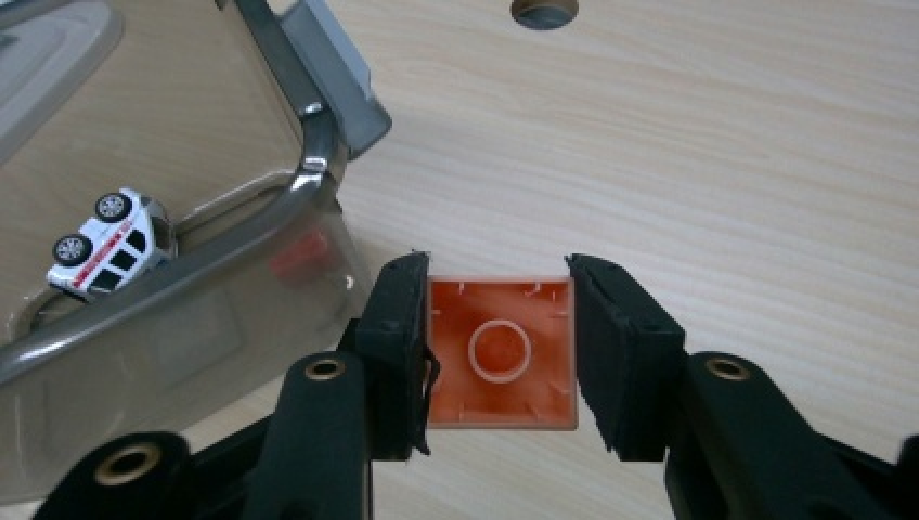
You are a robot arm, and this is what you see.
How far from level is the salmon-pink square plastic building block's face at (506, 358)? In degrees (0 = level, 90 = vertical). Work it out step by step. Normal (right, down, forward): (-0.07, -0.20, -0.98)
Up: (-0.09, -0.44, -0.89)
Result: 15°
